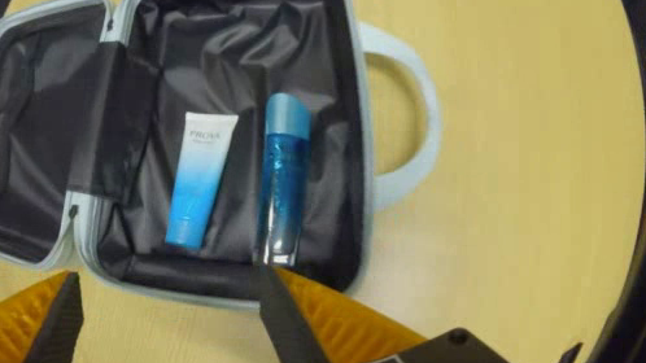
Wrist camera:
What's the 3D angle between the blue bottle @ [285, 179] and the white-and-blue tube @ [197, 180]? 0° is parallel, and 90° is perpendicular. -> 14°.
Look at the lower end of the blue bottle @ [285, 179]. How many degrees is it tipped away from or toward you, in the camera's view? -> Toward me by 4°.
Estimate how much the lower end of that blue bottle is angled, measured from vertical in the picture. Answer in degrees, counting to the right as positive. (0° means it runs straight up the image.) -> -5
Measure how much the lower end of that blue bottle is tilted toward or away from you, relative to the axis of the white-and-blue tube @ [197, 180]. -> Away from me by 13°.
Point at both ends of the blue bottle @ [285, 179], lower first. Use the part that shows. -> [276, 265] and [290, 92]
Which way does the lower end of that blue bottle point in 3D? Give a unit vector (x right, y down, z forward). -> (-0.04, 1.00, -0.07)
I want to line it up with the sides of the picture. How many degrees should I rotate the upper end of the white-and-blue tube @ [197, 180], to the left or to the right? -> Turn it to the left by 14°.
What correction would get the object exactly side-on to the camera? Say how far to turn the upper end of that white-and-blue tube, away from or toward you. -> Turn it toward me by 16°.
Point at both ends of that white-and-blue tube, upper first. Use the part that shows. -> [213, 111] and [180, 249]
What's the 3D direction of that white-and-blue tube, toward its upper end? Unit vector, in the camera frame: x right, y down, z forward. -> (0.08, -0.95, 0.30)
